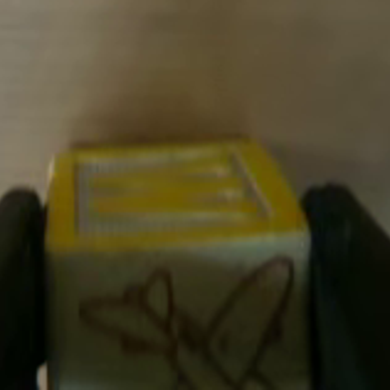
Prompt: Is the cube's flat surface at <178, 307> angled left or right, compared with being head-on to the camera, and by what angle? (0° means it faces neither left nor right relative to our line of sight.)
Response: 4 deg right

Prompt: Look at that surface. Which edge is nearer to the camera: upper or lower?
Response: upper

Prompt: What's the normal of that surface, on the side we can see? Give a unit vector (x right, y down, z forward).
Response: (0.08, 0.36, -0.93)

